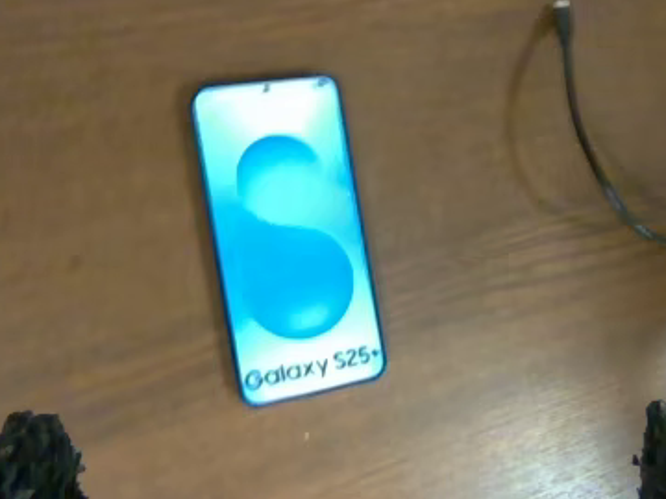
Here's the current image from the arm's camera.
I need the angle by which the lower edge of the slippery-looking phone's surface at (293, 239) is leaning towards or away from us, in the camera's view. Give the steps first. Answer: Normal (right, down, forward): x=0.22, y=-0.03, z=-0.98
Result: towards us by 3 degrees
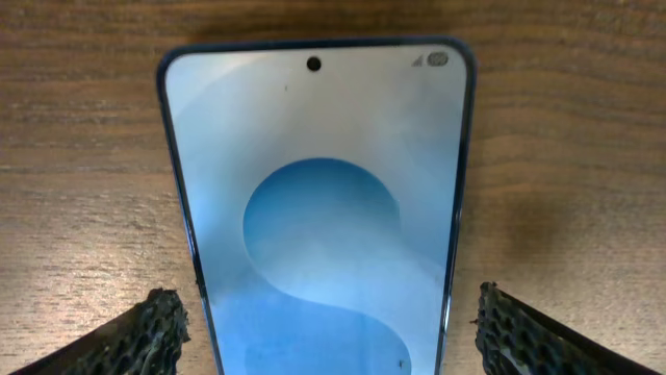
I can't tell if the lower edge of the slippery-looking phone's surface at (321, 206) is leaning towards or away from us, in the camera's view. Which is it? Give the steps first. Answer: Normal (right, down, forward): x=0.01, y=0.37, z=-0.93
Result: away from us
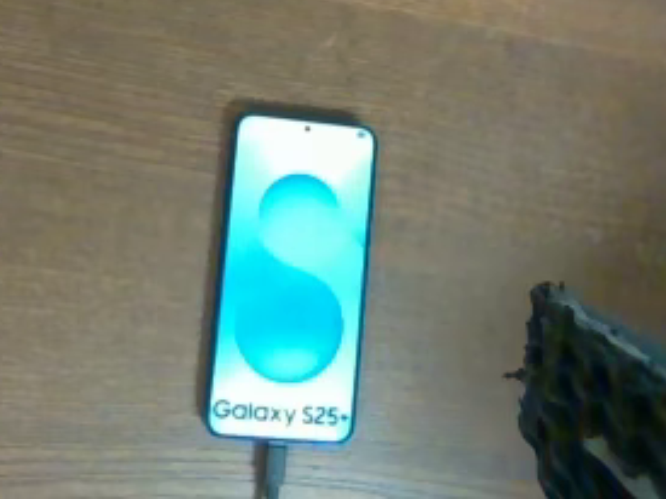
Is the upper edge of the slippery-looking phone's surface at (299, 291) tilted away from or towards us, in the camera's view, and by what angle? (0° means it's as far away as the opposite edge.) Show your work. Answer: Normal (right, down, forward): x=0.36, y=0.10, z=-0.93
Result: towards us by 9 degrees
